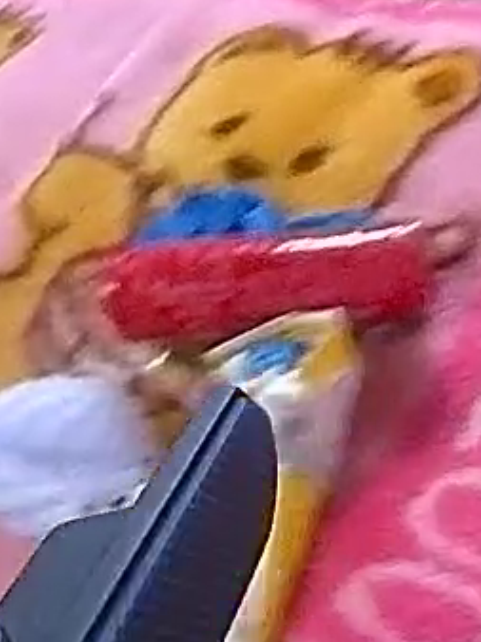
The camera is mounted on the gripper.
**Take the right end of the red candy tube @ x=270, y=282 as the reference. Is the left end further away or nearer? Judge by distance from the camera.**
Further away

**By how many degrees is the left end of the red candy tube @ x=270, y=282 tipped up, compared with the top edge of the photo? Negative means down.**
-6

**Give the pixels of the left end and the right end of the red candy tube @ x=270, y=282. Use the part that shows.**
x=101, y=299 and x=440, y=264

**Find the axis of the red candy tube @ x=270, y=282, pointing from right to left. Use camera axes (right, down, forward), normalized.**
(-0.96, 0.10, 0.25)

